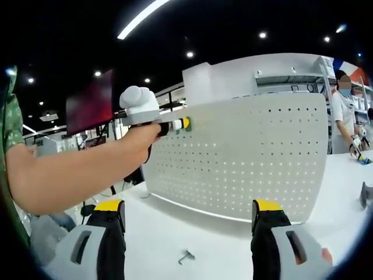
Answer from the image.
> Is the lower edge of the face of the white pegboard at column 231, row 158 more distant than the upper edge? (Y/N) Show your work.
Normal (right, down, forward): (-0.58, 0.17, -0.79)
Result: Y
